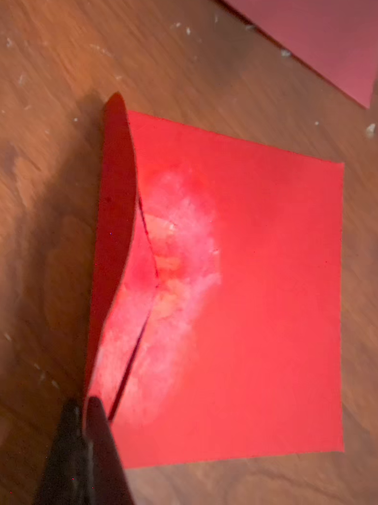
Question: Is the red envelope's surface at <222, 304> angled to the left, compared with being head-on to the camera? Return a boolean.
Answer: False

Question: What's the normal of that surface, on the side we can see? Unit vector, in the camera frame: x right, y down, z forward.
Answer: x=0.59, y=-0.01, z=-0.81

